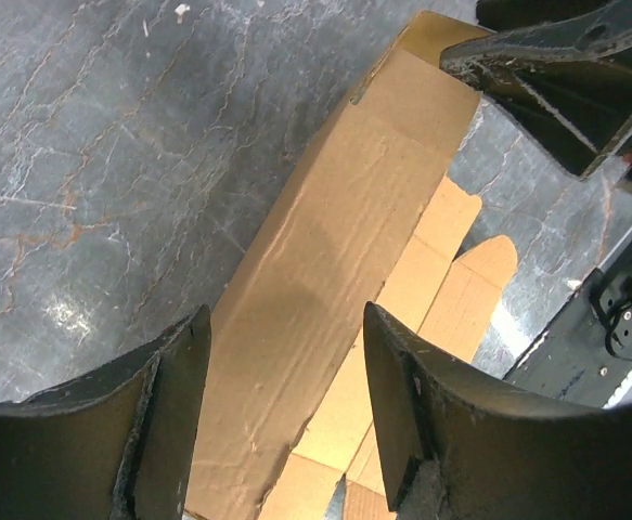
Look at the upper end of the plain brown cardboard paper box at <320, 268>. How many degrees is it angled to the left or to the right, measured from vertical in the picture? 28° right
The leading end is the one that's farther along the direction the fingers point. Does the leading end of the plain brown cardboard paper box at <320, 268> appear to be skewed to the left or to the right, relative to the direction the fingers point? Right
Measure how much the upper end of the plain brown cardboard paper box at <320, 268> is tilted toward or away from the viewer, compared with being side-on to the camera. 7° away
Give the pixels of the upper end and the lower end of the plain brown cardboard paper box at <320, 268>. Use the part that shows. <451, 18> and <192, 512>
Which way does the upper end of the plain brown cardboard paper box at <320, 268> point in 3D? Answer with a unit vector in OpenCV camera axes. x=0.46, y=-0.88, z=0.09
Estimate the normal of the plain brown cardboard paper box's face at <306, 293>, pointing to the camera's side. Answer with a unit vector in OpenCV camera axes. x=0.15, y=-0.02, z=-0.99
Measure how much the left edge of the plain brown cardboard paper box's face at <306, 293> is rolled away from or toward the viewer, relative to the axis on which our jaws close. 5° toward
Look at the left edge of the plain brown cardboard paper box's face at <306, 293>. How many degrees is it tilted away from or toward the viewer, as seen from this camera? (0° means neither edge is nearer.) 7° toward
